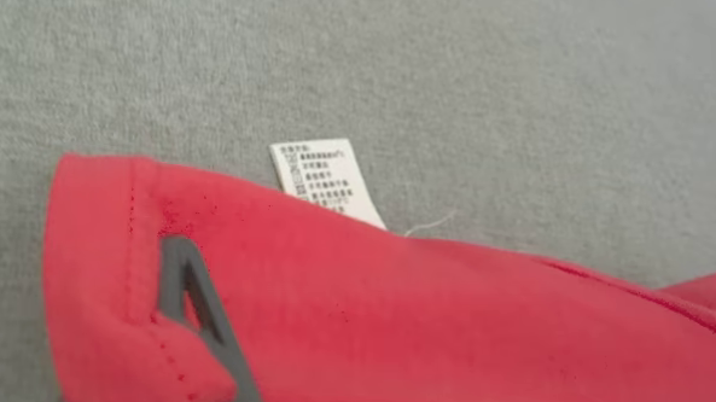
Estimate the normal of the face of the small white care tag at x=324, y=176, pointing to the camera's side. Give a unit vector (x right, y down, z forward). x=0.63, y=-0.36, z=-0.69
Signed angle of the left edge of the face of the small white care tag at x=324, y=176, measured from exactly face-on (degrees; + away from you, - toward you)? -40
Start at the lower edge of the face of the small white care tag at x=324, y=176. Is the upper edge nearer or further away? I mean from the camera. Further away.
